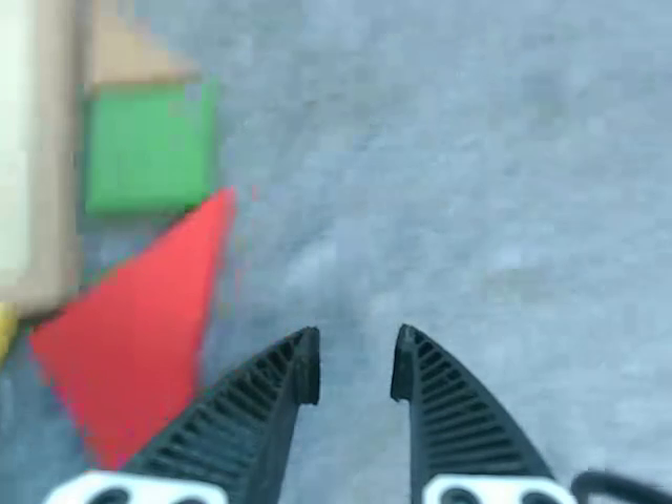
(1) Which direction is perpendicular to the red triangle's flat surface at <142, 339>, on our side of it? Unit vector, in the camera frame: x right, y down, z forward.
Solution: x=-0.04, y=-0.17, z=-0.98
